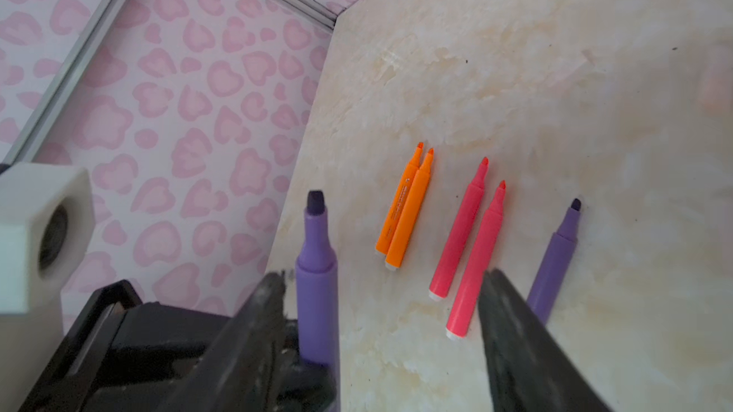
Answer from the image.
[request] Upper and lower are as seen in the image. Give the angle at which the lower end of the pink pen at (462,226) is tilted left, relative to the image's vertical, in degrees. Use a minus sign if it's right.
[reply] 20
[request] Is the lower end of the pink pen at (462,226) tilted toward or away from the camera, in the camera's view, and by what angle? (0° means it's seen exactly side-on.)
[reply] away from the camera by 7°
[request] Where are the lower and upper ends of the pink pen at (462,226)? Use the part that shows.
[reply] (435,300) and (487,158)
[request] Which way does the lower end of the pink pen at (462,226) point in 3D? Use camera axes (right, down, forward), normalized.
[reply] (-0.40, 0.90, 0.17)
